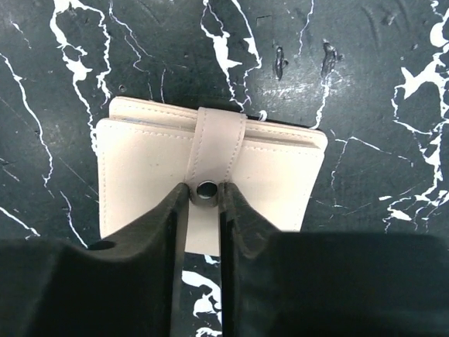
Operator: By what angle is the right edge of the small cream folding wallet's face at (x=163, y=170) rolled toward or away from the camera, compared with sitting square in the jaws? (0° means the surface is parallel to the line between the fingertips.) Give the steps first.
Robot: Normal (right, down, forward): x=0.03, y=0.51, z=-0.86
Line between the fingertips: x=1.00, y=0.00, z=0.04
Result: toward by 1°
